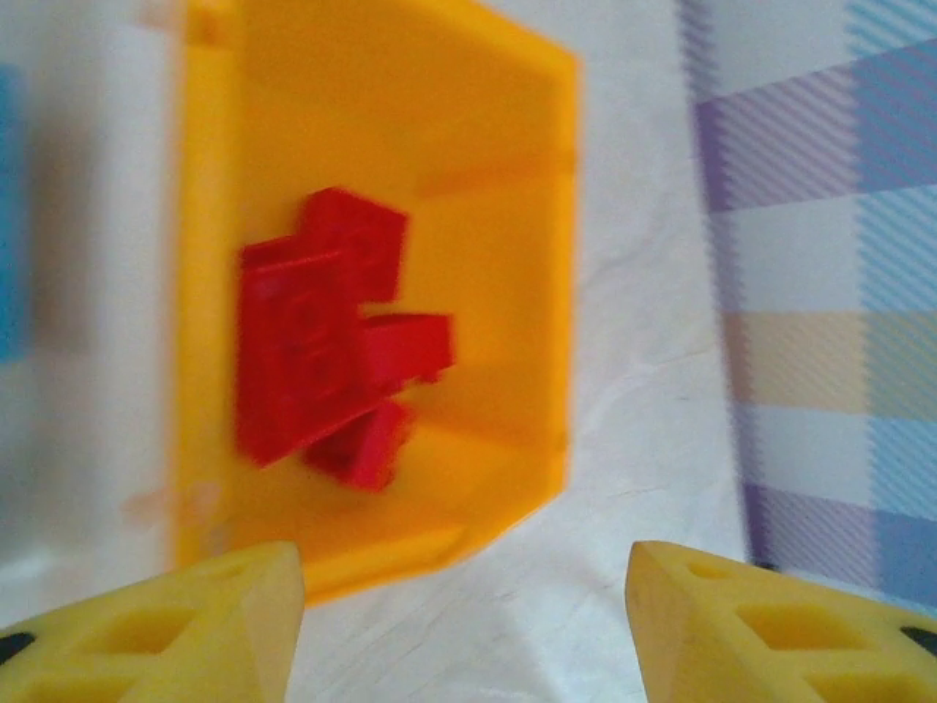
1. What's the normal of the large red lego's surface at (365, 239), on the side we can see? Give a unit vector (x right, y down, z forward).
x=0.68, y=0.09, z=-0.73
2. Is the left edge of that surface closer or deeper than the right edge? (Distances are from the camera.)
Closer.
